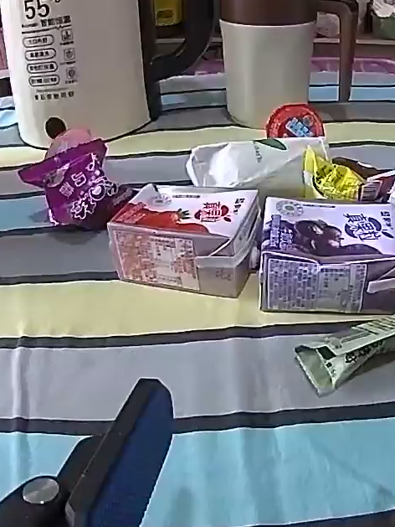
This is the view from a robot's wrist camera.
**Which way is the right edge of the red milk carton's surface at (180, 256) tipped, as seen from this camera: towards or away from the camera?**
towards the camera

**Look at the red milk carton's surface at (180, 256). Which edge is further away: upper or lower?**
the lower edge

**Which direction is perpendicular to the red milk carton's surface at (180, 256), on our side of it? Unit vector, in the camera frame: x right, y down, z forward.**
[-0.36, 0.55, -0.75]

